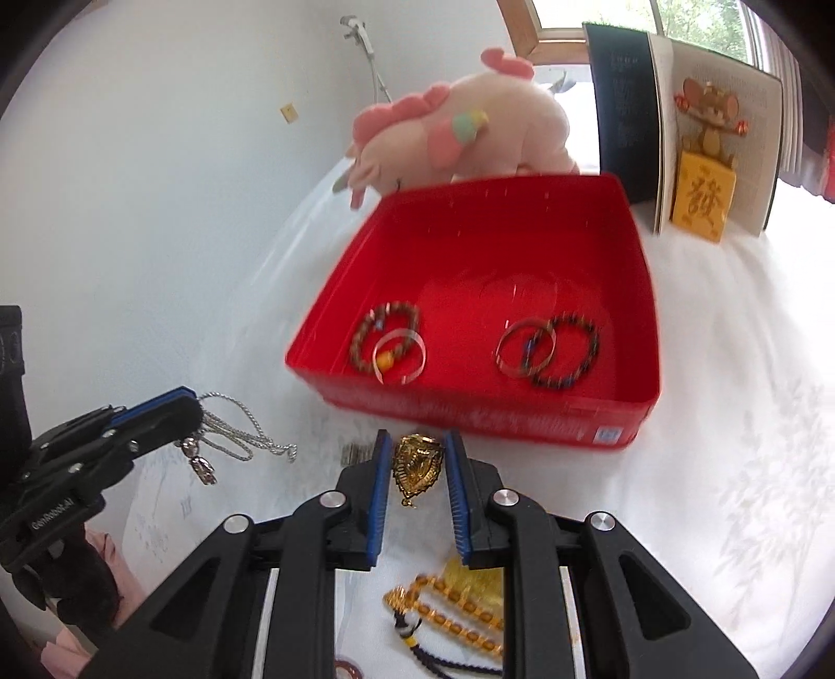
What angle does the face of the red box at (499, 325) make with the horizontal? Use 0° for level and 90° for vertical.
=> 1 degree
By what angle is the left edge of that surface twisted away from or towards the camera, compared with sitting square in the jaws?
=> 21 degrees away from the camera
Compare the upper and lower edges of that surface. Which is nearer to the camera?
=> the lower edge
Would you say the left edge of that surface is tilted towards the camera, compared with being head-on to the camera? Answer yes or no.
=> no
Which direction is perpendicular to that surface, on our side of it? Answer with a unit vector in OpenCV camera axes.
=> (-0.35, -0.58, -0.74)
